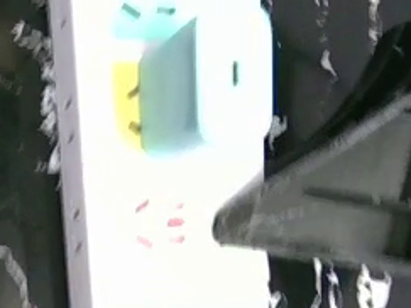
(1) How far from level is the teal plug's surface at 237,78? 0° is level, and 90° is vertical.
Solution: 13 degrees
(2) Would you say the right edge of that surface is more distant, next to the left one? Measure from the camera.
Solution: yes
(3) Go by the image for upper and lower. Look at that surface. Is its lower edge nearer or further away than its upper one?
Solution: nearer
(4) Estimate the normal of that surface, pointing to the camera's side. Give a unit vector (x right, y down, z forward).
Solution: x=0.43, y=-0.18, z=-0.88
